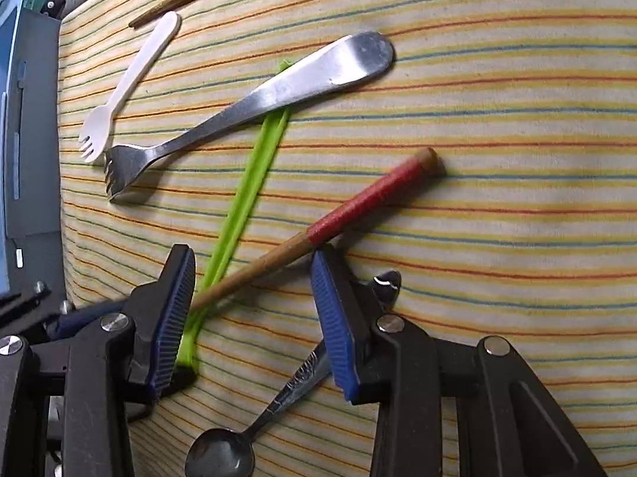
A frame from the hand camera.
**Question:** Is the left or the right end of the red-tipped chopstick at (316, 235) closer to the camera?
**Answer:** right

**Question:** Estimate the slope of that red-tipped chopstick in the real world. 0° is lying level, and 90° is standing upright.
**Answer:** 1°

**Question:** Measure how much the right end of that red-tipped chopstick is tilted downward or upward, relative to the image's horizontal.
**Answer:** up by 31°

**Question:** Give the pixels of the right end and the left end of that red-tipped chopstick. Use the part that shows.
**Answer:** (439, 155) and (187, 307)

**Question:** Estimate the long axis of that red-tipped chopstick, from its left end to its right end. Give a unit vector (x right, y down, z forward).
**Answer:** (0.76, -0.45, -0.47)

